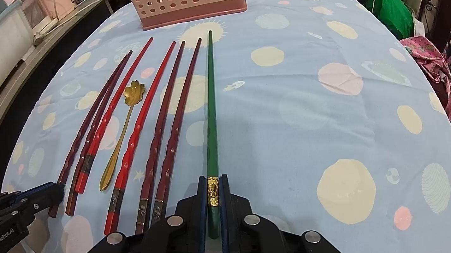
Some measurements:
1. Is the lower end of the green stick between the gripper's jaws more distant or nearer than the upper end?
nearer
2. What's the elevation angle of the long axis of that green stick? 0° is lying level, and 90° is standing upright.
3°
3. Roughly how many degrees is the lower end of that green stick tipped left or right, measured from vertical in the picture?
right by 1°
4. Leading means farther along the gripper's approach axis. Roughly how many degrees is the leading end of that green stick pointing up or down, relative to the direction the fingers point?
up by 40°
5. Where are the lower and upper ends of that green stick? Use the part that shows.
214,238 and 210,30
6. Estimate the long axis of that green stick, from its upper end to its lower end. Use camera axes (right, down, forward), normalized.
[0.06, 0.79, -0.61]
